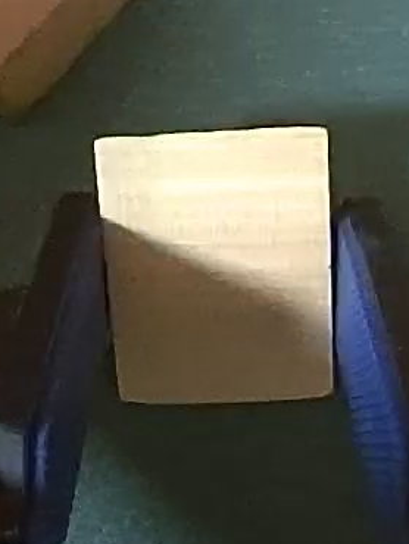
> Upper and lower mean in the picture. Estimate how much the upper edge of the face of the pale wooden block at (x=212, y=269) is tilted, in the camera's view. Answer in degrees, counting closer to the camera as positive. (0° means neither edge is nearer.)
21
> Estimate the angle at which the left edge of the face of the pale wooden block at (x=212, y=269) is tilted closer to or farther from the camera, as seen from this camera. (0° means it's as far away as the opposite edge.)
Farther from the camera by 3°.
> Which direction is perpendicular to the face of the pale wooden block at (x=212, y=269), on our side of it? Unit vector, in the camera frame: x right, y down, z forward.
x=-0.06, y=0.36, z=-0.93
